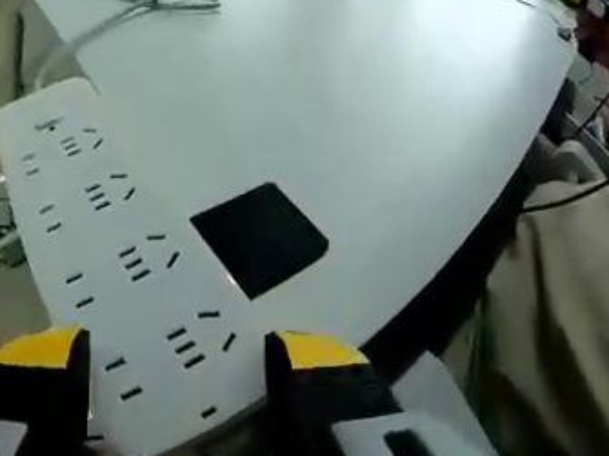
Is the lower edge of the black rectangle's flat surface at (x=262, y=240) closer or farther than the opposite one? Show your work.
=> Normal (right, down, forward): [0.26, -0.60, -0.75]
Result: Closer
